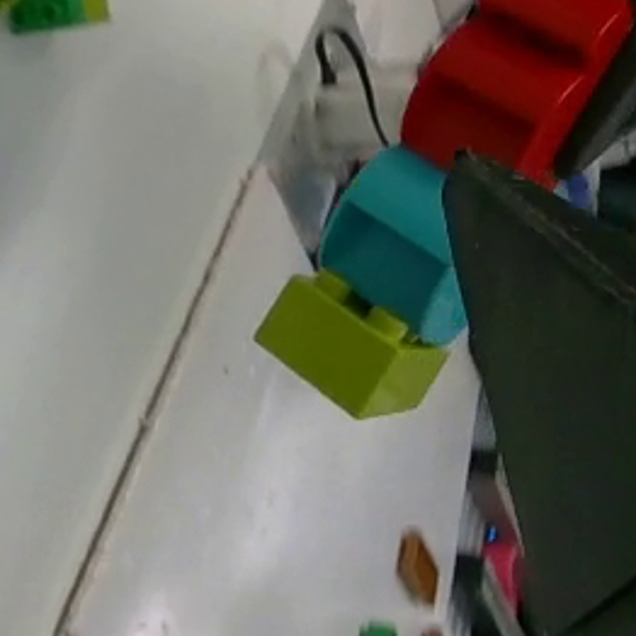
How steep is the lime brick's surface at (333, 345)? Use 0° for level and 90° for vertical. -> 87°.
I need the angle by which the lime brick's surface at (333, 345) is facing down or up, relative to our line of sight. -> 13° down.
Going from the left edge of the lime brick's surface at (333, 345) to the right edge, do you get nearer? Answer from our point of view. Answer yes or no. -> Yes.
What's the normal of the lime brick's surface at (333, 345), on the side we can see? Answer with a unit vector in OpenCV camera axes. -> (-0.35, 0.19, -0.92)
